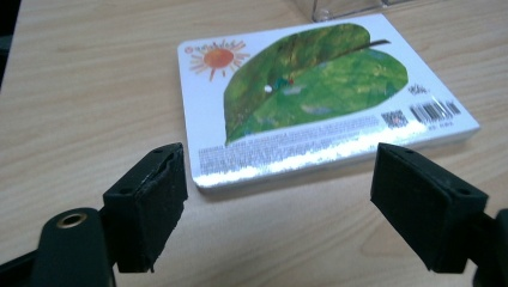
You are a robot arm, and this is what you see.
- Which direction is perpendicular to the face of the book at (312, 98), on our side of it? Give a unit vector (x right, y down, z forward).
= [0.01, -0.49, -0.87]
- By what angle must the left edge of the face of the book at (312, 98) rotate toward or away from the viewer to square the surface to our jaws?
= 0°.
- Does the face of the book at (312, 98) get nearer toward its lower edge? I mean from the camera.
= Yep.
